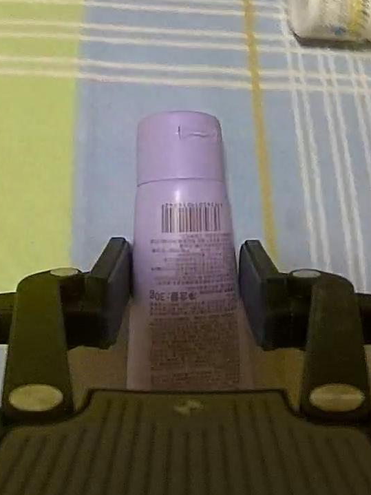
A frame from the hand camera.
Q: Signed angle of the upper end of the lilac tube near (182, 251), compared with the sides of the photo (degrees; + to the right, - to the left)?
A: -1
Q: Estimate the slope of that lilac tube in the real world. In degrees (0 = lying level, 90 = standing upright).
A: 1°
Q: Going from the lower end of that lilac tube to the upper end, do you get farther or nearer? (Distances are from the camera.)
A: farther
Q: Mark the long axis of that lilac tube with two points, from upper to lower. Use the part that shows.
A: (181, 111) and (183, 390)
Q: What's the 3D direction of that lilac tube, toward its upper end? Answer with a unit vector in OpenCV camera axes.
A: (-0.01, -0.99, 0.16)
